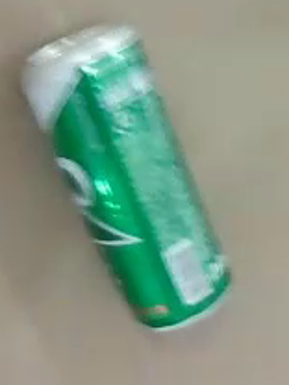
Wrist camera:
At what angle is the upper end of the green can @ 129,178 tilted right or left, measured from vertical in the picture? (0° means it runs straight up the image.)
23° left
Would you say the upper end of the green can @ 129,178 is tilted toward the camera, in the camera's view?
Yep
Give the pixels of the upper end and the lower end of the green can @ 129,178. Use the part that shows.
70,34 and 191,320
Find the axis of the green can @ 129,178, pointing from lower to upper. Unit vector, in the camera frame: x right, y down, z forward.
(-0.37, -0.87, -0.32)
